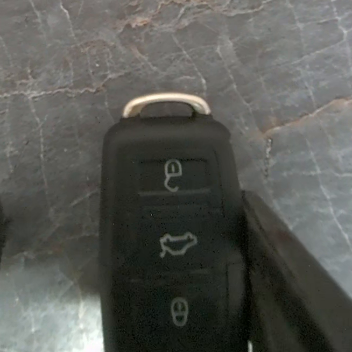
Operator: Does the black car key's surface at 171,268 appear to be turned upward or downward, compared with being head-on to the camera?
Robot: Downward.
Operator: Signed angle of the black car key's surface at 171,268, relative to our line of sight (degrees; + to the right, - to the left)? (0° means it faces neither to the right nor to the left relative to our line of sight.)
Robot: 6
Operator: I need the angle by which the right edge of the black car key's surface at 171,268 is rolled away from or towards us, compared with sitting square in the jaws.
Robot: Towards us by 2 degrees.
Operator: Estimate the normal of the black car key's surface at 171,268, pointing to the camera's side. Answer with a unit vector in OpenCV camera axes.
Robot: (0.11, 0.18, -0.98)
